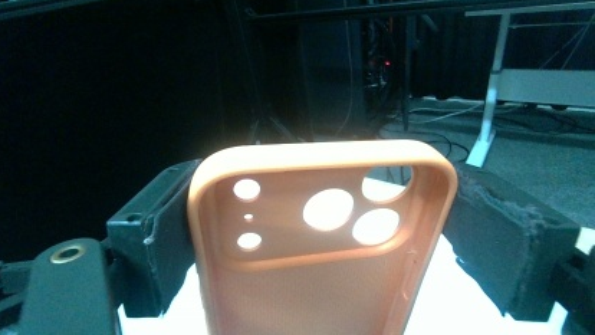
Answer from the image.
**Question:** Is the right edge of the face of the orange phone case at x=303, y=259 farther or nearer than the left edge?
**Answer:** farther

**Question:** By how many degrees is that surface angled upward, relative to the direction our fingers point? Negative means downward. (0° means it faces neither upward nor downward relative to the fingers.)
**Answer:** -4

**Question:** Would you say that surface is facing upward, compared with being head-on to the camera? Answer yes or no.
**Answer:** no

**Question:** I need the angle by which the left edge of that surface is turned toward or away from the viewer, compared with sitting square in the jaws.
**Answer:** toward by 6 degrees

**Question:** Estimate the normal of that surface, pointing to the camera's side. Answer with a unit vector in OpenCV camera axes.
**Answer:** (0.14, 0.38, -0.91)

